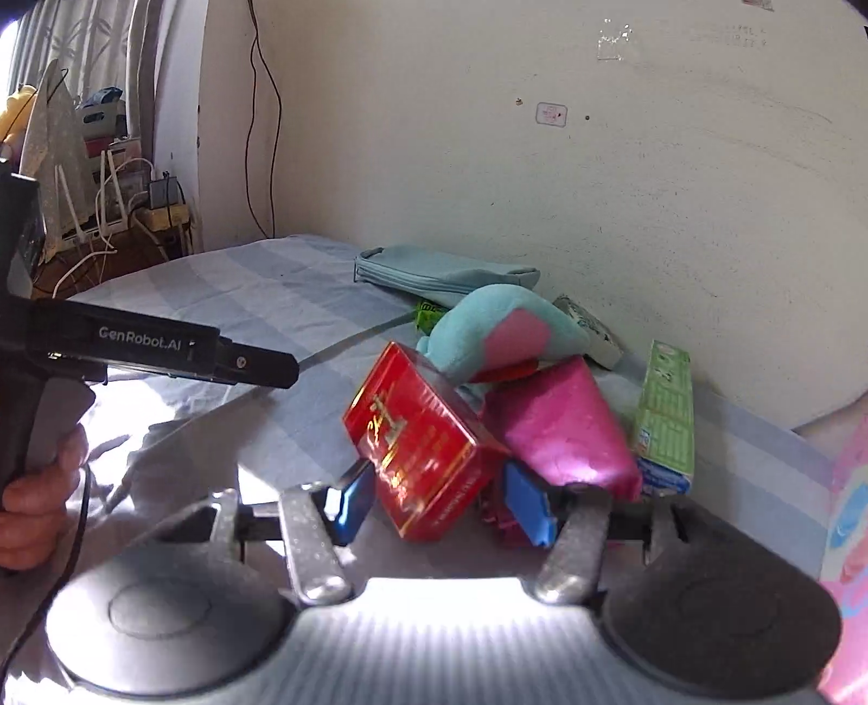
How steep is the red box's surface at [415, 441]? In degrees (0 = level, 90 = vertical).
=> 57 degrees
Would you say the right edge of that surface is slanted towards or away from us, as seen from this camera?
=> towards
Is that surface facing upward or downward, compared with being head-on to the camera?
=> up
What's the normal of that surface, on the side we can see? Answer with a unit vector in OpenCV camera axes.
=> (-0.71, -0.35, -0.61)
